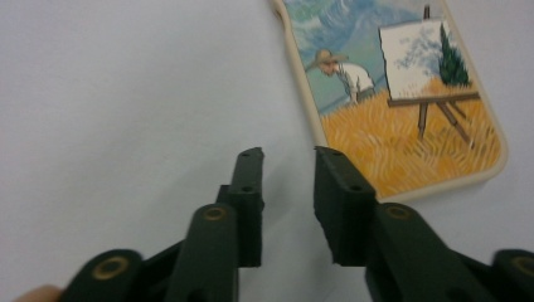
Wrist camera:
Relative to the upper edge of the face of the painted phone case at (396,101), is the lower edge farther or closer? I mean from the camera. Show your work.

Normal (right, down, forward): [-0.03, -0.20, -0.98]
Result: closer

